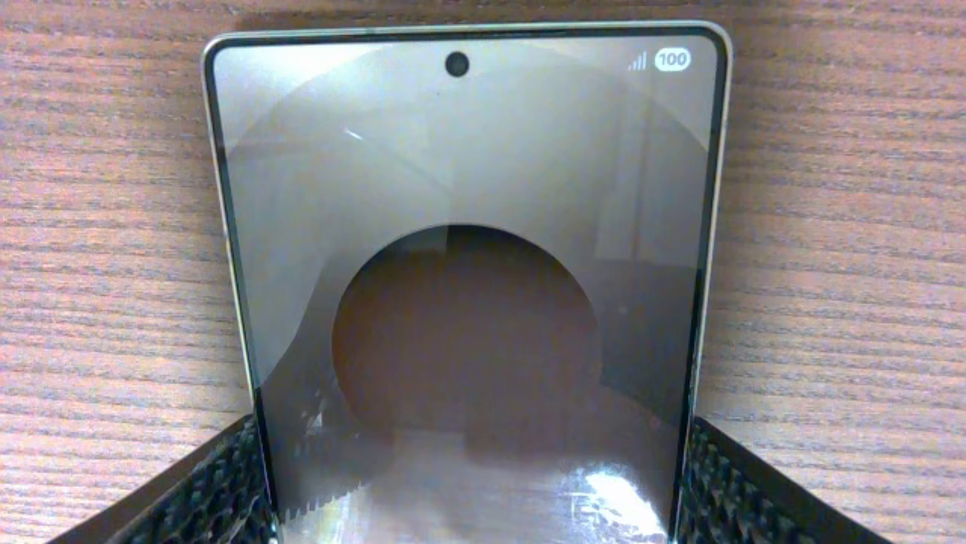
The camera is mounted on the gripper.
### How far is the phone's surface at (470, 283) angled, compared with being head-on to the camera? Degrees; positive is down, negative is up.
16

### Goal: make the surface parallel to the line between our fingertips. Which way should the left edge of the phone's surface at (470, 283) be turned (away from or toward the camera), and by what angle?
turn it toward the camera by 1°

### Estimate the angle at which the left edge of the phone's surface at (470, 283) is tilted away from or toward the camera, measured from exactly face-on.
away from the camera by 3°

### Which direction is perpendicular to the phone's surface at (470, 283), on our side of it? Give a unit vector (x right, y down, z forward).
x=-0.02, y=0.26, z=-0.97

